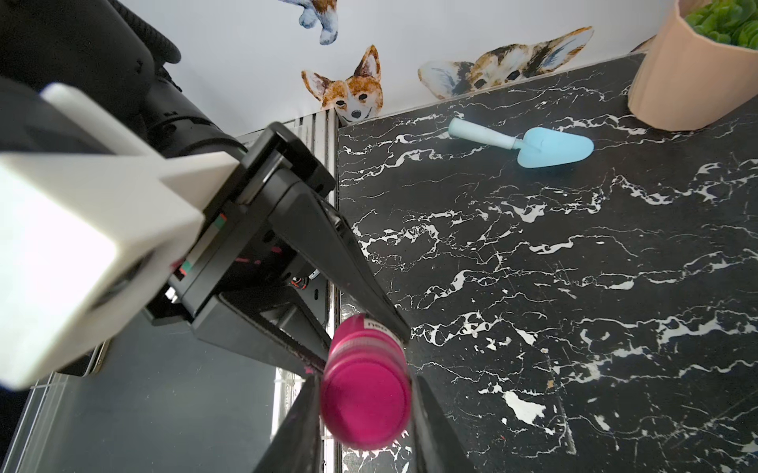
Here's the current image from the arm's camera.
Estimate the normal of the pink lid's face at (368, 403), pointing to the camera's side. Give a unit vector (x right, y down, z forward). x=0.03, y=-0.03, z=-1.00
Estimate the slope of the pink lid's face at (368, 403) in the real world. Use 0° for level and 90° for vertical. 25°
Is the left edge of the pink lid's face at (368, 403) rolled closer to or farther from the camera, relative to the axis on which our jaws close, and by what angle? farther from the camera by 1°
